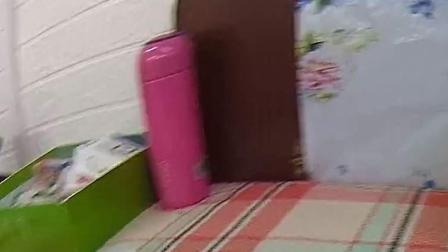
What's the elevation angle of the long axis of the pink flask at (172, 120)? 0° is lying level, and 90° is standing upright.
88 degrees
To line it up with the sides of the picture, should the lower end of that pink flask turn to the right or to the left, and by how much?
turn it left by 10 degrees
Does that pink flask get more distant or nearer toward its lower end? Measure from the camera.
more distant
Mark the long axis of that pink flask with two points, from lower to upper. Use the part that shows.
(190, 205) and (161, 36)
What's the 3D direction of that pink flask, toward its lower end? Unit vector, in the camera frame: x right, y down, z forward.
x=0.20, y=0.95, z=0.23
